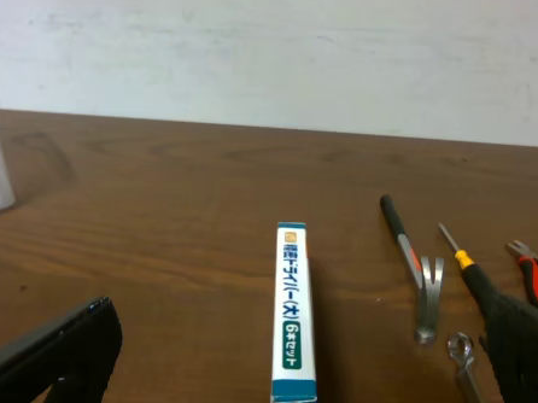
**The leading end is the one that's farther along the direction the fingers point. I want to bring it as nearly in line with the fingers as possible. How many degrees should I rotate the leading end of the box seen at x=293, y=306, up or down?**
Turn it 4 deg down.

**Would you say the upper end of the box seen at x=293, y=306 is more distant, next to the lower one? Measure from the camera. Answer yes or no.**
Yes.

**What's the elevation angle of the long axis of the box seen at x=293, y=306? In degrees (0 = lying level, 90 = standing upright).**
3 deg.

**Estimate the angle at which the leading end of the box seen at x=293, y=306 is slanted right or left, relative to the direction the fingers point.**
2 deg left.

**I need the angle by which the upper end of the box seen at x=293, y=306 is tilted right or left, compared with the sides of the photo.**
1 deg left.

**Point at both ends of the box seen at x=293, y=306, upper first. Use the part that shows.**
x=291, y=222 and x=295, y=402

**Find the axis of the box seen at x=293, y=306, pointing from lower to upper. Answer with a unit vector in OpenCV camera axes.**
[0.03, -0.51, 0.86]

